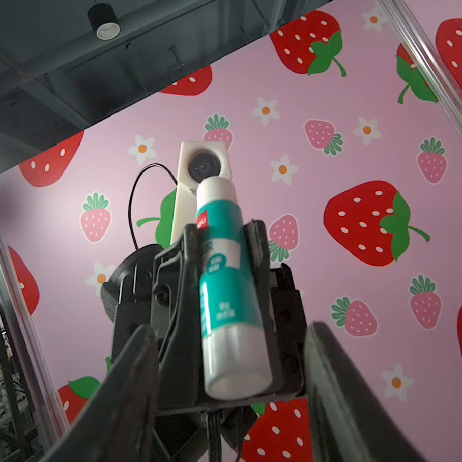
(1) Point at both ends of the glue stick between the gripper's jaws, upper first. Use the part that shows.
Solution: (216, 176) and (239, 399)
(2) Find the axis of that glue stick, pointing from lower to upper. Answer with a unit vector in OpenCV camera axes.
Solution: [-0.10, -0.76, 0.64]
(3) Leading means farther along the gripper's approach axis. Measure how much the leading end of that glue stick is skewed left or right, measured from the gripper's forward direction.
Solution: Left by 6 degrees
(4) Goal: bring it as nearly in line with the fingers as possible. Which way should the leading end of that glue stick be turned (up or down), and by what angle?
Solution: Turn it down by 11 degrees
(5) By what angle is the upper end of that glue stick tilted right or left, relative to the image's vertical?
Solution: Left by 6 degrees
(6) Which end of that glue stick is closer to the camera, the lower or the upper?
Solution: Lower
